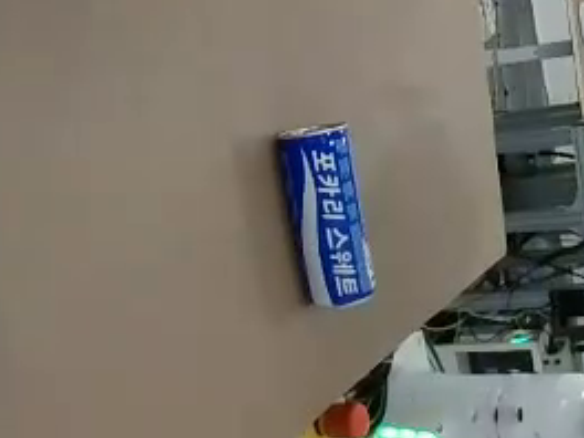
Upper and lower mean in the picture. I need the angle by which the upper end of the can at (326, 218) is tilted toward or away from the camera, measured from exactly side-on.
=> 12° toward the camera
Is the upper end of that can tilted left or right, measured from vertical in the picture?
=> Left
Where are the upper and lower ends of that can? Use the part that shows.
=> (313, 128) and (341, 308)
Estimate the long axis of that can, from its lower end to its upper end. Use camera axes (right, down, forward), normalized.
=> [-0.16, -0.97, -0.20]
